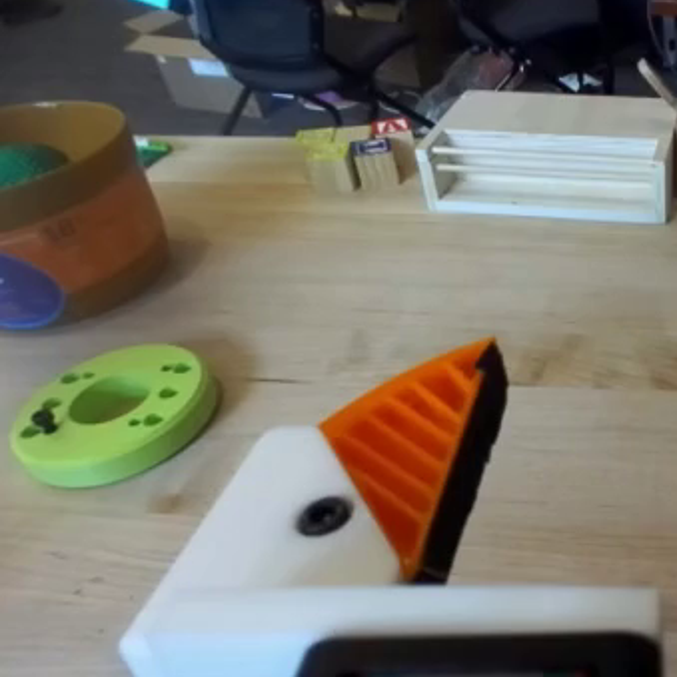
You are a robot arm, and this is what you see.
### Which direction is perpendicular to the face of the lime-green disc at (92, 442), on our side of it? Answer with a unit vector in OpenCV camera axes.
[-0.20, -0.74, -0.64]

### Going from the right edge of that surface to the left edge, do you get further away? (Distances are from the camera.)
yes

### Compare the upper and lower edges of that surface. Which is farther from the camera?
upper

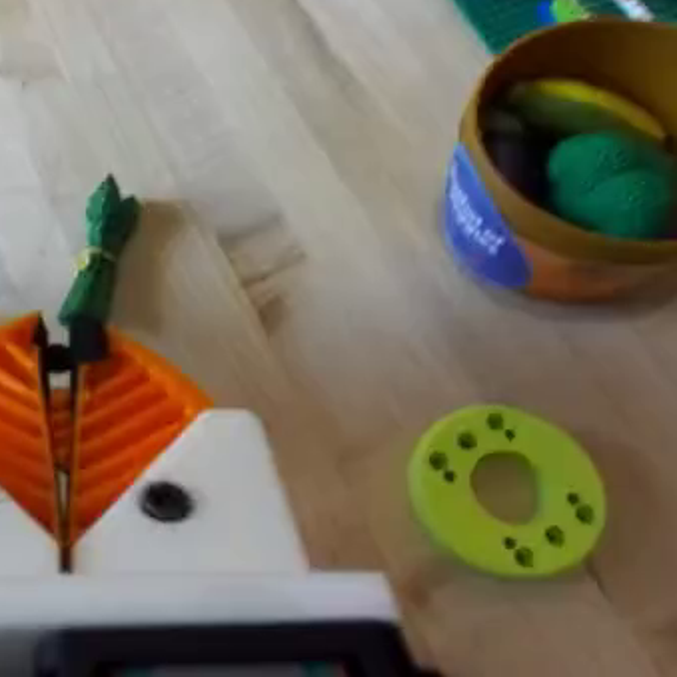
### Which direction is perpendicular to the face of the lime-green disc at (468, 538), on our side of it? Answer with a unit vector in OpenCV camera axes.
[0.21, -0.38, -0.90]

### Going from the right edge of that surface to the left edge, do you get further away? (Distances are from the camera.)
no

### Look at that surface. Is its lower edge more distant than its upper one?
no

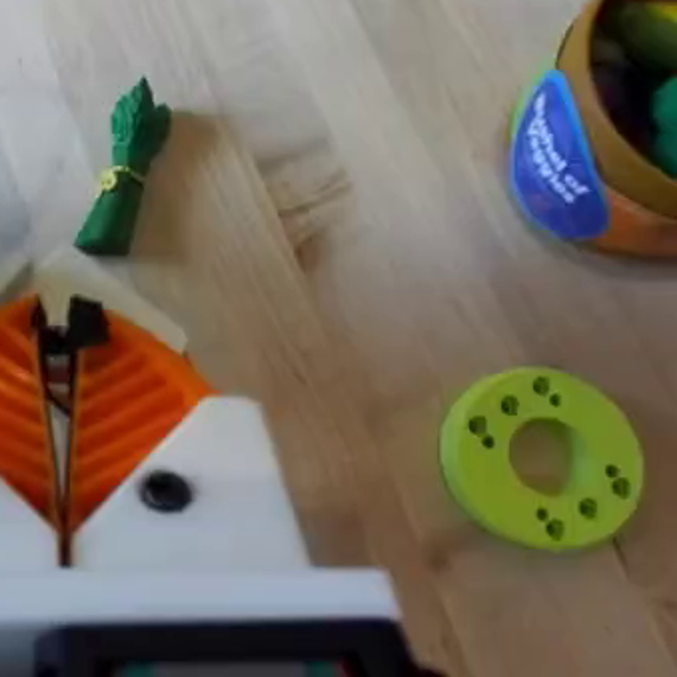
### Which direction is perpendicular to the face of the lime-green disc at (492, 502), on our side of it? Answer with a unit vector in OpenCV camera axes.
[0.29, -0.24, -0.93]

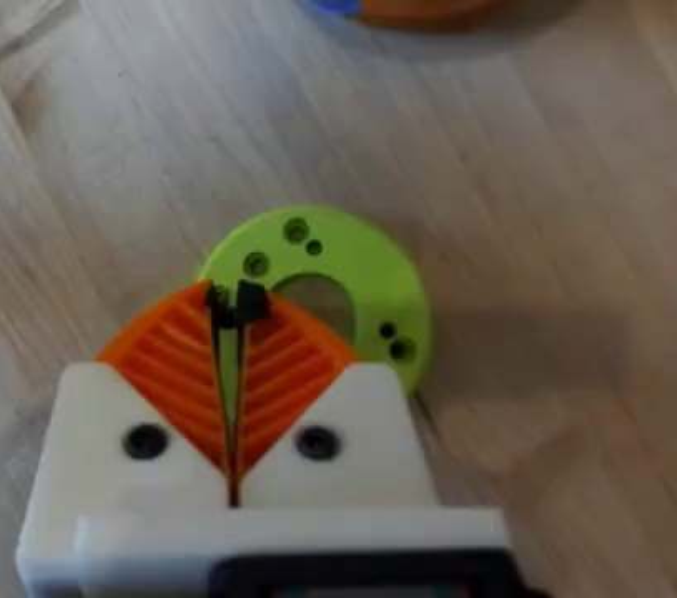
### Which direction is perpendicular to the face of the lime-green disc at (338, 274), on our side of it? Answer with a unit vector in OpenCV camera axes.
[0.14, -0.08, -0.99]

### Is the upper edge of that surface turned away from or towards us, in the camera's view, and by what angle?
away by 7°

